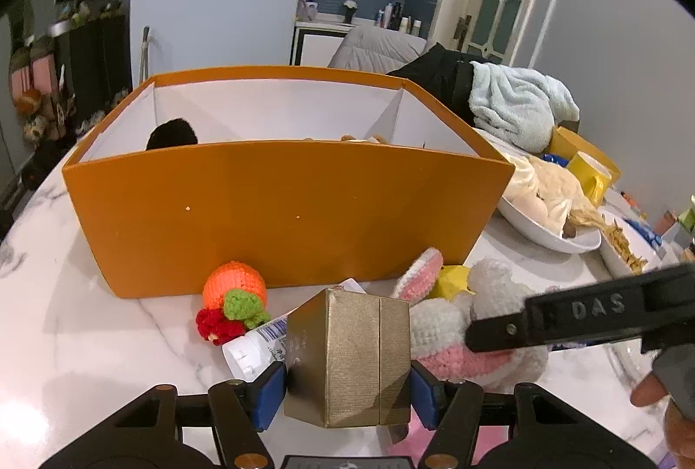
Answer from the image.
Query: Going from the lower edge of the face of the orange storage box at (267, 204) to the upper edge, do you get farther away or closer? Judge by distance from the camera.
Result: closer
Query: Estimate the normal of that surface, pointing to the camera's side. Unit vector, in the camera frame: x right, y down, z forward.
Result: [0.23, 0.66, -0.72]
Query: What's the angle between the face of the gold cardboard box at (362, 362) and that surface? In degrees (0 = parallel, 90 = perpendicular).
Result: 64 deg
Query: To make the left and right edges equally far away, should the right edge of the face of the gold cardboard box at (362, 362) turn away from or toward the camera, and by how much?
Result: turn it 29 deg toward the camera
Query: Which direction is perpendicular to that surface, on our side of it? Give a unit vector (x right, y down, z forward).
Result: [0.45, -0.37, -0.81]
